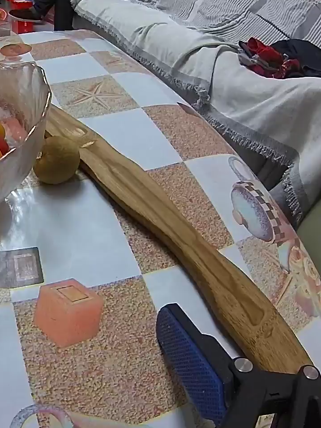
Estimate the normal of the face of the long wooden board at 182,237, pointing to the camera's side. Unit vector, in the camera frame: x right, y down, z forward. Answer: x=0.28, y=-0.61, z=-0.74
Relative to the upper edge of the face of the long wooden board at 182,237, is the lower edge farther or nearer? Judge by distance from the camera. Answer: Nearer
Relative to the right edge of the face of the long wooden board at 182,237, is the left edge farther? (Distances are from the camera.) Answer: Nope
